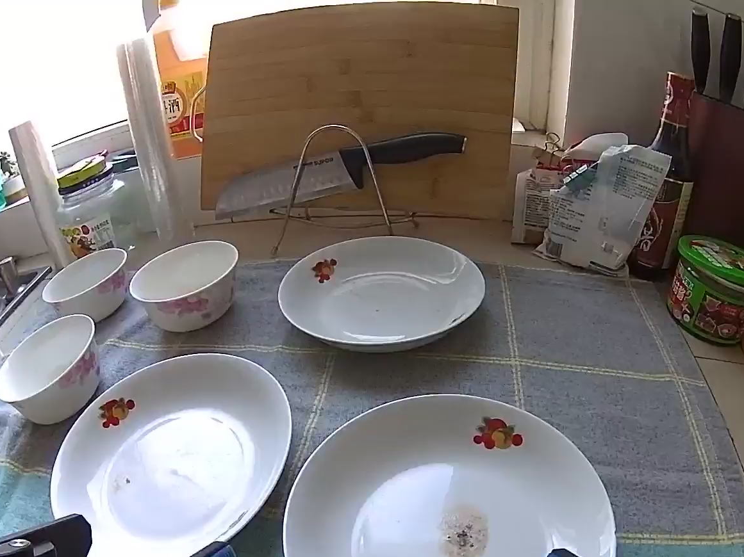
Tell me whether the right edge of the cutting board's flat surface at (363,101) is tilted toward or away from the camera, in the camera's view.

toward the camera

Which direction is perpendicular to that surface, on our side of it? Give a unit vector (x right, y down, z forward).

x=-0.24, y=0.15, z=-0.96

